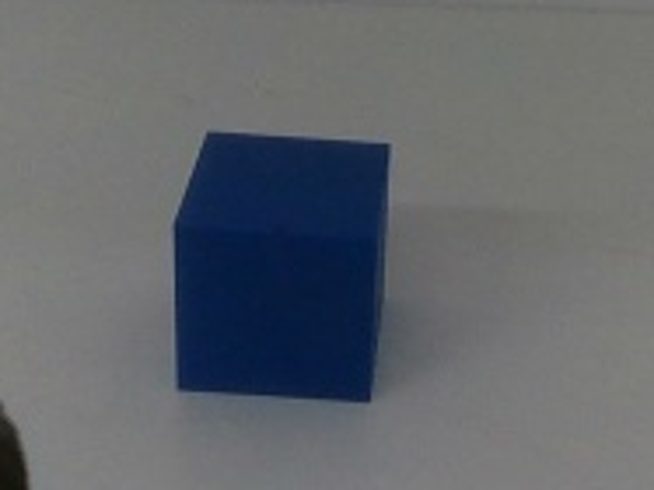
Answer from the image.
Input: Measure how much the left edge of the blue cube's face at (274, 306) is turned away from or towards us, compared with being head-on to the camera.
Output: away from us by 8°
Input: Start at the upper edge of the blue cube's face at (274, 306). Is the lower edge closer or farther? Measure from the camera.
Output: farther
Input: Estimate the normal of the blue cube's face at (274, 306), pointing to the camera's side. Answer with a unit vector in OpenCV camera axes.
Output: [-0.08, 0.58, -0.81]
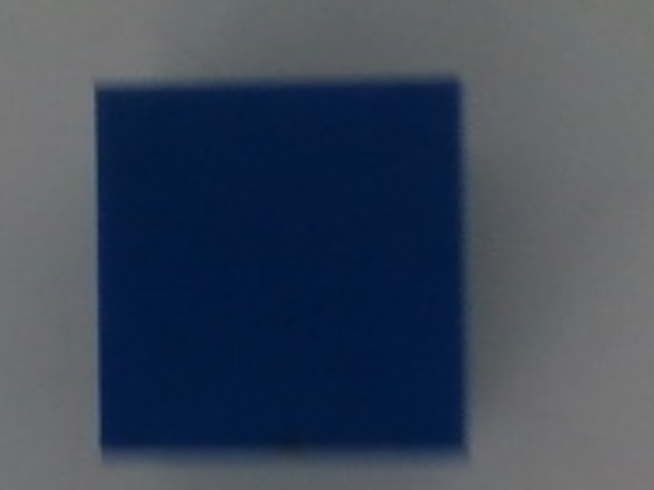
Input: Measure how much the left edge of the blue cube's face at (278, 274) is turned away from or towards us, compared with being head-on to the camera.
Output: away from us by 4°
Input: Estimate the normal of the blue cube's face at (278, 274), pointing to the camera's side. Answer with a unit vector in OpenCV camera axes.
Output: [-0.04, -0.15, -0.99]
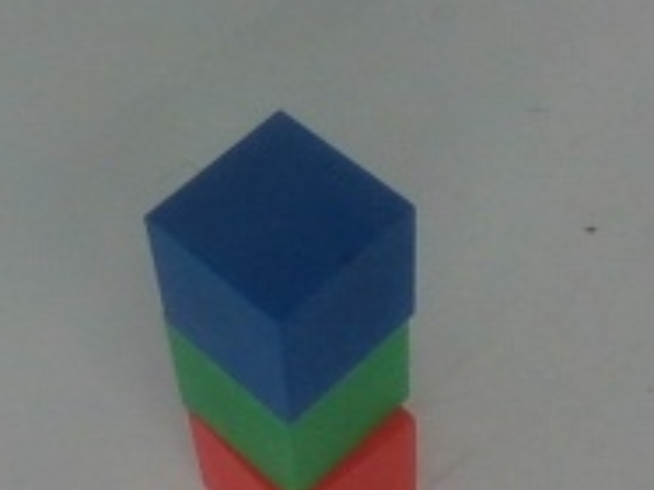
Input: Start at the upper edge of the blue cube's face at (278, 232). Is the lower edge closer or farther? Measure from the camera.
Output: closer
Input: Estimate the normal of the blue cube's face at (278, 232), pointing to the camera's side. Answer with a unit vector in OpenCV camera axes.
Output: [-0.04, -0.51, -0.86]
